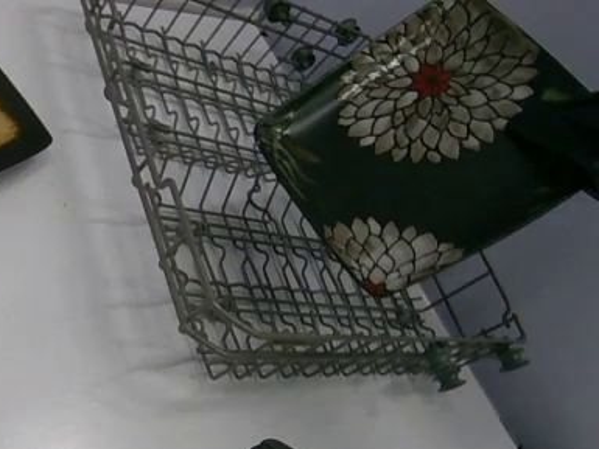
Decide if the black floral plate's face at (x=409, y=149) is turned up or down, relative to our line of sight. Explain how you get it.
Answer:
Normal (right, down, forward): (-0.13, -0.28, -0.95)
Result: Up
